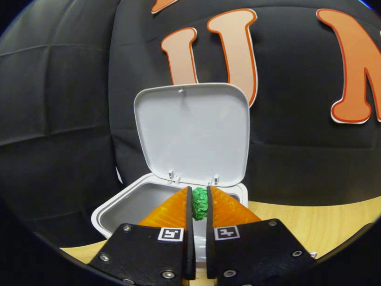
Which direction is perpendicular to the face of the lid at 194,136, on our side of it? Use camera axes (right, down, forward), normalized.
[-0.29, 0.42, -0.86]

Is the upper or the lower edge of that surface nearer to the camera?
upper

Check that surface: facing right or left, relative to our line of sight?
left

